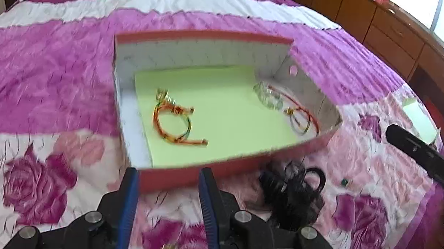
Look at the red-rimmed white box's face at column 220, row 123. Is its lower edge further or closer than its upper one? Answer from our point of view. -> closer
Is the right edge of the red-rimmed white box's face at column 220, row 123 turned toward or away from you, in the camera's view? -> away
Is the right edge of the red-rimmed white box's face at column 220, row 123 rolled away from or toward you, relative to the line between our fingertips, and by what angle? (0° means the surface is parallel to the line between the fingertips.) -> away by 3 deg
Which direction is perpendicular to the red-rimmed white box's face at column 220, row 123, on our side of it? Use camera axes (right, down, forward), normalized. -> (0.25, -0.65, -0.72)
